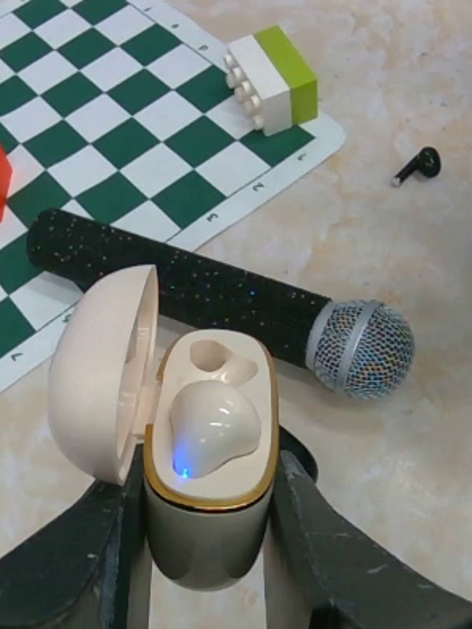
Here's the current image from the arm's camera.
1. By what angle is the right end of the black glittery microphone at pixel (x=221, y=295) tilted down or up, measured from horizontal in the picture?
22° down
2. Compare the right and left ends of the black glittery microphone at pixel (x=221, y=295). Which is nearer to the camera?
right
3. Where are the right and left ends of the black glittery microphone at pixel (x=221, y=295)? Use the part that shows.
(x=408, y=369) and (x=31, y=221)
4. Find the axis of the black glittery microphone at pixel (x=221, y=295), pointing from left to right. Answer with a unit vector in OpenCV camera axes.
[0.85, 0.34, -0.41]
